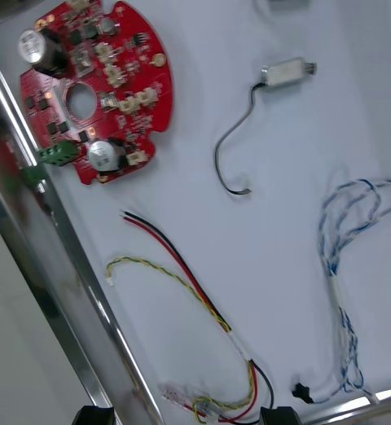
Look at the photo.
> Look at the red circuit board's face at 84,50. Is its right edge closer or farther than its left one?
Closer
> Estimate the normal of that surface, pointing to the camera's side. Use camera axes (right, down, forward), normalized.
x=-0.21, y=0.15, z=-0.97
